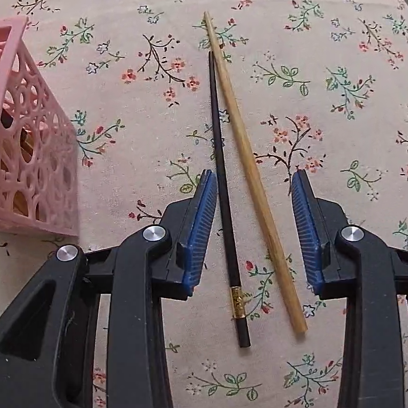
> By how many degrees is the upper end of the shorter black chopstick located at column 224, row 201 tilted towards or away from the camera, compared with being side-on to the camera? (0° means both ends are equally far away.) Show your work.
Ends: upper column 210, row 51; lower column 245, row 347
Axis, lower to upper (right, down, forward): x=-0.09, y=-0.99, z=0.12
Result: 9 deg away.
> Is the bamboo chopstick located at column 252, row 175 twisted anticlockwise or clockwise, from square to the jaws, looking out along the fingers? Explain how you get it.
Ends: upper column 206, row 12; lower column 303, row 334
Axis, lower to upper (right, down, forward): x=-0.24, y=-0.97, z=0.09
Fingers: x=0.15, y=-0.56, z=0.81
Result: Anticlockwise.
